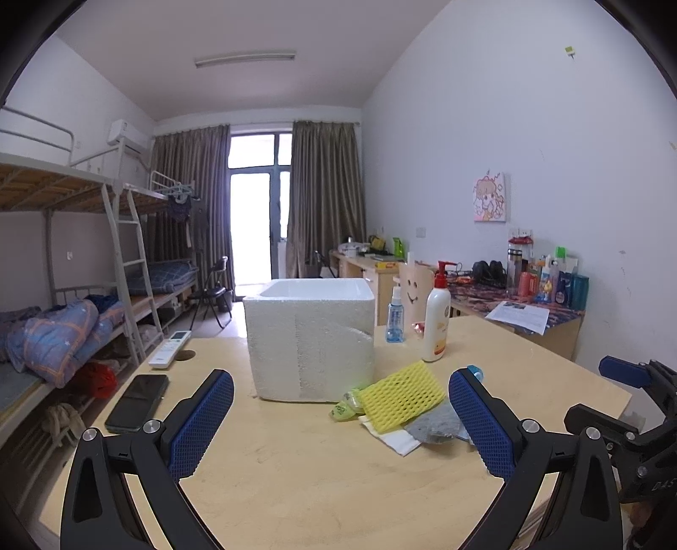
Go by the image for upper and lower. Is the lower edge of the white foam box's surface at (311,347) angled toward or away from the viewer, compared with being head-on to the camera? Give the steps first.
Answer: Normal (right, down, forward): [0.00, 0.15, -0.99]
Result: Away
